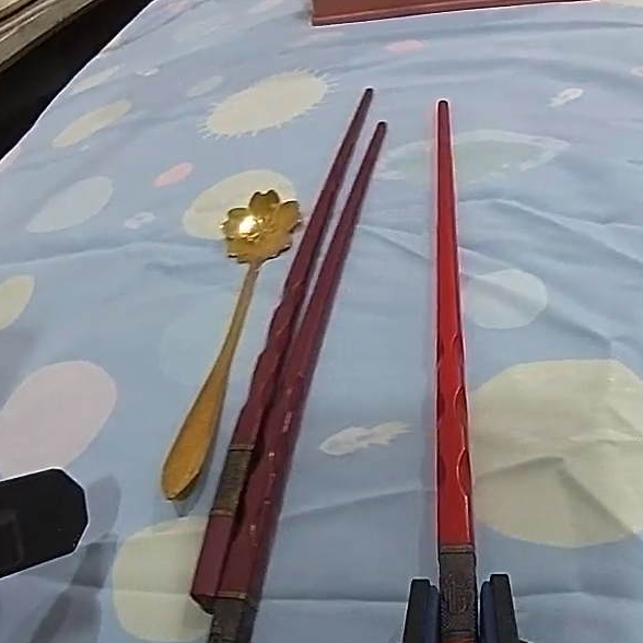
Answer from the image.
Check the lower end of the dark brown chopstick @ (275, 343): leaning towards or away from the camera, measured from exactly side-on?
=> towards
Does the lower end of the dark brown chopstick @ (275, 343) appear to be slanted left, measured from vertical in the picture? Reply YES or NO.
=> YES
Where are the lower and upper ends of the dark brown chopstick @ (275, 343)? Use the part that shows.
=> (200, 606) and (372, 88)
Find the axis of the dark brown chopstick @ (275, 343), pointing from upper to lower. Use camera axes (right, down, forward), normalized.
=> [-0.19, 0.67, -0.71]
